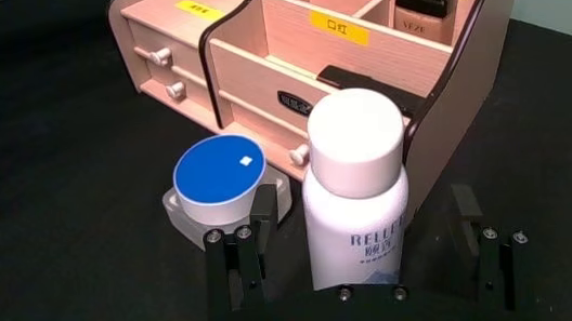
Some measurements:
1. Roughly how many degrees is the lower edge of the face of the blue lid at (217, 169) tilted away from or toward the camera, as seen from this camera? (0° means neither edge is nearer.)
Toward by 42 degrees
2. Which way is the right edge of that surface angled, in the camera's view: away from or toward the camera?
Toward
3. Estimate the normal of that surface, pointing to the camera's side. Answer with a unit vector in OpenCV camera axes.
(-0.11, -0.67, -0.74)
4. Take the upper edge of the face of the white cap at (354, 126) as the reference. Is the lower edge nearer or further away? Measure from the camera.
Nearer
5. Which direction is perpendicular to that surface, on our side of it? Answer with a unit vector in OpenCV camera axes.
(-0.13, -0.56, -0.82)
